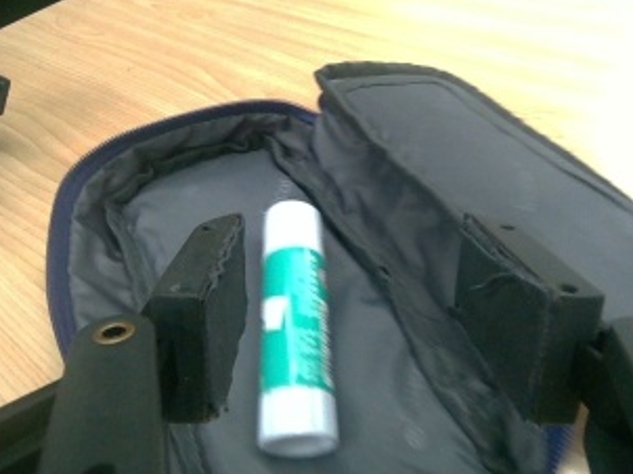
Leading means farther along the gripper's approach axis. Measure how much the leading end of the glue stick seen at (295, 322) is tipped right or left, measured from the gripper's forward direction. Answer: left by 2°
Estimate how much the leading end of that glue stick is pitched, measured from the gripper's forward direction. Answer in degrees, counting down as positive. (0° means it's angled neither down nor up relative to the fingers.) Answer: -31
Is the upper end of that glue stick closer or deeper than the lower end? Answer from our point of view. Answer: deeper
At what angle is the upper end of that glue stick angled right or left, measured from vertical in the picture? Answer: 0°
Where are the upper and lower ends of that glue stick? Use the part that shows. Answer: (294, 202) and (296, 457)
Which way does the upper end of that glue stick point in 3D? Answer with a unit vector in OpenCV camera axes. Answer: (-0.04, -0.77, 0.63)
